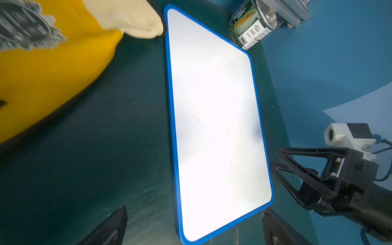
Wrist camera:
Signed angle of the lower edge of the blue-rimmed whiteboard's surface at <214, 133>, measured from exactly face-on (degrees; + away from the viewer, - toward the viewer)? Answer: -13
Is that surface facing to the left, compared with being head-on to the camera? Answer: No
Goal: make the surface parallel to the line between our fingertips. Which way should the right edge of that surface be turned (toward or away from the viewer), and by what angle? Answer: Turn it toward the viewer by 35°
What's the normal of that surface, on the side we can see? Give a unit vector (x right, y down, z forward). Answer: [0.58, -0.22, -0.79]
